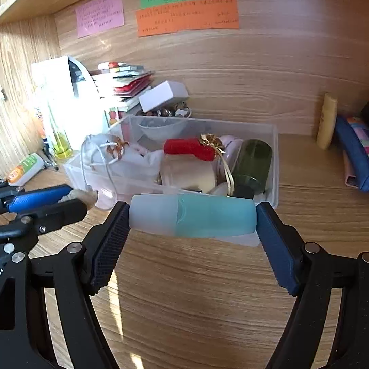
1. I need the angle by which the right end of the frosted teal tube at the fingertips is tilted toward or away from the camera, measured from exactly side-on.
0°
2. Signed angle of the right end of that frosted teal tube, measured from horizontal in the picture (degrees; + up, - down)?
-2
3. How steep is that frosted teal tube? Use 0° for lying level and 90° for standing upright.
6°
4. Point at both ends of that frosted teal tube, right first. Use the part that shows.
(258, 217) and (129, 212)
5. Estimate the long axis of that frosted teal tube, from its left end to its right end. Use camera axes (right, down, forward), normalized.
[1.00, 0.04, -0.05]
